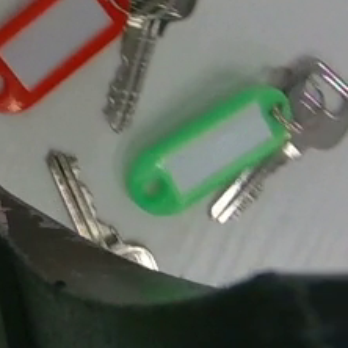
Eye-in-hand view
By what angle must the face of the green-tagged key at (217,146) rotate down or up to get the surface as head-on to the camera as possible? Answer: turn it 21 degrees up
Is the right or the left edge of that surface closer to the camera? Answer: left
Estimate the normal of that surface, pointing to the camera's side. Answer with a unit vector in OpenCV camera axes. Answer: [0.52, 0.34, -0.78]
